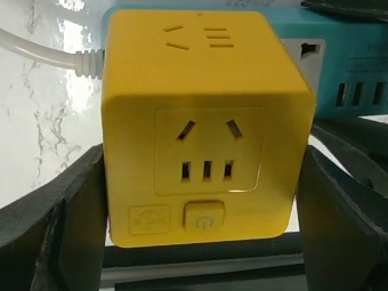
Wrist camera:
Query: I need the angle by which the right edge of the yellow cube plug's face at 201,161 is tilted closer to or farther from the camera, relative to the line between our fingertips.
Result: Farther from the camera by 8 degrees
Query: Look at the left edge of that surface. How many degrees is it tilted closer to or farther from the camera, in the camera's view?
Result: Closer to the camera by 8 degrees
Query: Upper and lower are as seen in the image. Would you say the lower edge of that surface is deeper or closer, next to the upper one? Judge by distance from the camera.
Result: Deeper
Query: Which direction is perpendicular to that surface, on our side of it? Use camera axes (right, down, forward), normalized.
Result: (0.10, 0.56, -0.83)
